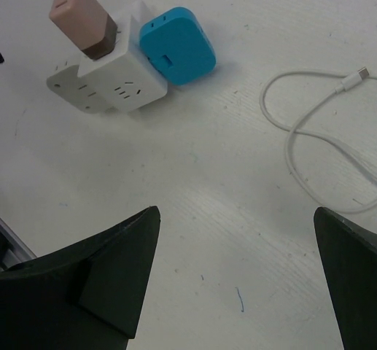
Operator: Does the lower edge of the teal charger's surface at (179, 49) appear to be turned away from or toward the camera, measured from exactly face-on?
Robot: Away from the camera
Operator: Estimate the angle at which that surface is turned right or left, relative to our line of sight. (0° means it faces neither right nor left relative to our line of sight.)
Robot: 3° right
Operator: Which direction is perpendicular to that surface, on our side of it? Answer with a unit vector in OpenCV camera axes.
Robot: (0.08, 0.86, -0.51)
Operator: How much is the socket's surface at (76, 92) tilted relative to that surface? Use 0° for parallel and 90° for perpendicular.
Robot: 2°
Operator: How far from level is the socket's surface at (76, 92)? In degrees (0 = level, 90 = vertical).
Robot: 73°
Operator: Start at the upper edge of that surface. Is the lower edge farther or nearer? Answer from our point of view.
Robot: Farther
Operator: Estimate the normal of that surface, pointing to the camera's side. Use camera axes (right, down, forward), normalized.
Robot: (0.08, 0.88, -0.47)
